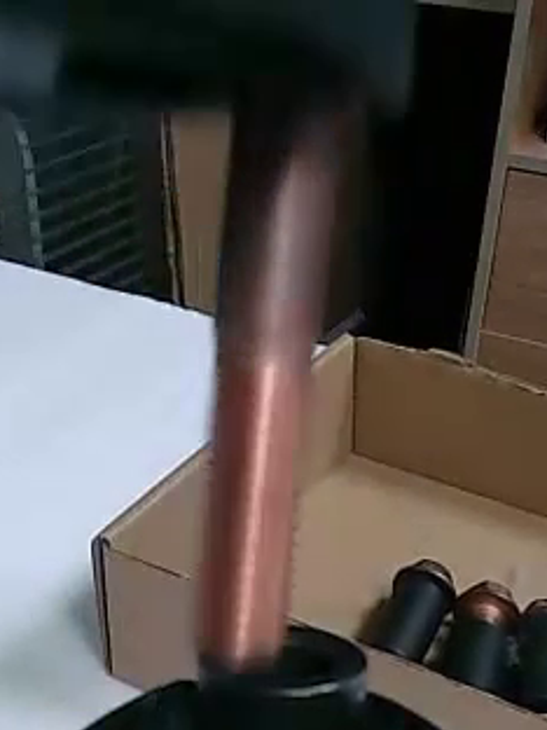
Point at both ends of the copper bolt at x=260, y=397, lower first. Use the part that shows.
x=234, y=671 and x=289, y=97
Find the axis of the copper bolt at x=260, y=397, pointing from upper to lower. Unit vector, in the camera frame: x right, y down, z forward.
(-0.10, 0.97, 0.22)
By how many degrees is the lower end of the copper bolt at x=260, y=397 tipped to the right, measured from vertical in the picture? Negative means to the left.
-6
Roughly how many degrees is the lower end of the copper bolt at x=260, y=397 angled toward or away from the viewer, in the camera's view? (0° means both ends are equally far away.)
away by 15°
